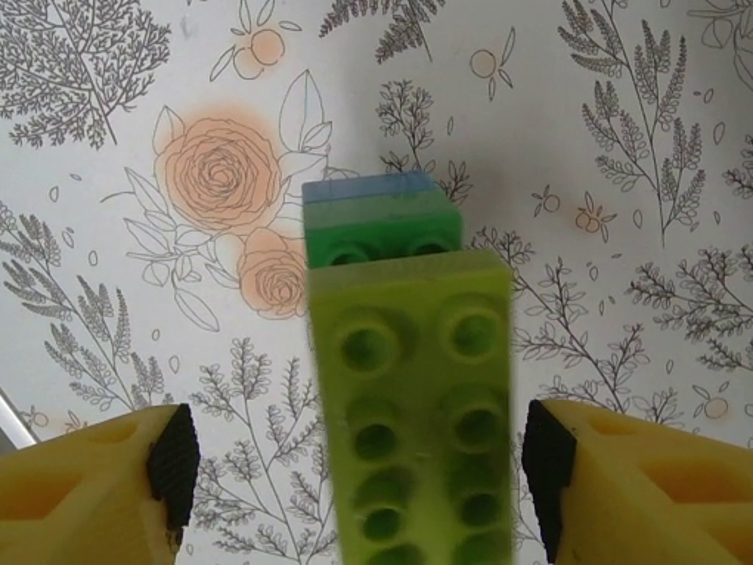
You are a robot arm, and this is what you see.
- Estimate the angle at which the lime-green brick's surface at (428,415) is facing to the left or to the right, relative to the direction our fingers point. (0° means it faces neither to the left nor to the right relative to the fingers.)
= 2 deg to the right.
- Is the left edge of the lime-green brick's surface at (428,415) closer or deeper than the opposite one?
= Closer.
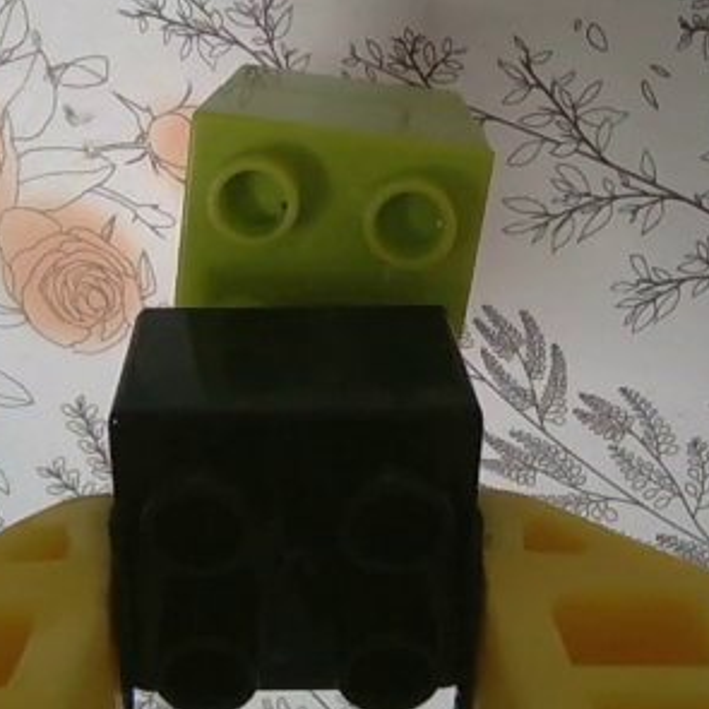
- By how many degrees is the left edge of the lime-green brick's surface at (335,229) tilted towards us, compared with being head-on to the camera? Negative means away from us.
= -2
